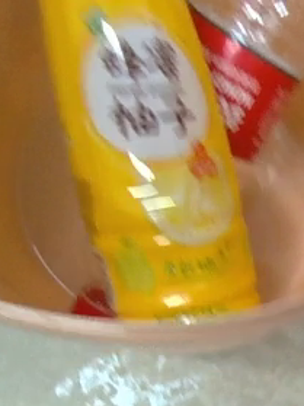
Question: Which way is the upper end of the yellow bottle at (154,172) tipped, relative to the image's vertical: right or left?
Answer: Left

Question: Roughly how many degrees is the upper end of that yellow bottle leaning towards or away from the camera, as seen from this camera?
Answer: 0°

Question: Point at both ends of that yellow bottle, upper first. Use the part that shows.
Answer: (119,0) and (184,320)

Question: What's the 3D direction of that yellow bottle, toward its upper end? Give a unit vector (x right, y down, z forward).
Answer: (-0.14, -0.99, -0.04)

